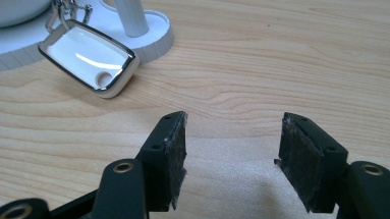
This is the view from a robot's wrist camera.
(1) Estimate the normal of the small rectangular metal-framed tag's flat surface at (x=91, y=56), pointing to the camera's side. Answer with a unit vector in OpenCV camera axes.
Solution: (-0.14, -0.23, -0.96)
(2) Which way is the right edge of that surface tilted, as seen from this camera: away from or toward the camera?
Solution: Toward the camera.
